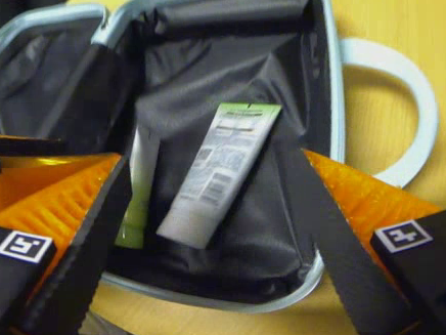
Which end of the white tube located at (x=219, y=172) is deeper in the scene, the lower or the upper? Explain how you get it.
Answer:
Ends: upper (x=254, y=96); lower (x=180, y=245)
Axis, lower to upper (right, down, forward): x=0.37, y=-0.90, z=0.22
Result: The upper end
